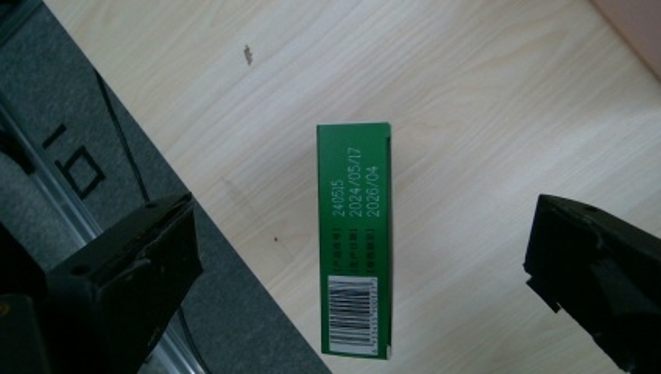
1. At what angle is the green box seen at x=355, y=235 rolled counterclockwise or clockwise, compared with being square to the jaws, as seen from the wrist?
counterclockwise by 2°
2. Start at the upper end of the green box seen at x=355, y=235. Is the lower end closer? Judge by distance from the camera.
no
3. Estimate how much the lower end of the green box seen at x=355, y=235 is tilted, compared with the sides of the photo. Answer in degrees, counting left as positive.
-2
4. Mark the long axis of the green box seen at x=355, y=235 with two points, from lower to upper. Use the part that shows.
x=359, y=357 and x=351, y=123
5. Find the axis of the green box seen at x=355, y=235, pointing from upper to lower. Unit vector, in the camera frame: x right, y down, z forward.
(0.04, 1.00, 0.08)
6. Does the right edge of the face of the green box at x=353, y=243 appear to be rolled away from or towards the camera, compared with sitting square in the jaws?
towards
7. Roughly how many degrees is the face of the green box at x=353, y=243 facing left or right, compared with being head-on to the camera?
left by 5°
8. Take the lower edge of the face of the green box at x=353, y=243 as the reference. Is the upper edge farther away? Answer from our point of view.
no
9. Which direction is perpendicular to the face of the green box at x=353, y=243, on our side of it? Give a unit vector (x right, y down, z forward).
(-0.15, 0.09, -0.99)
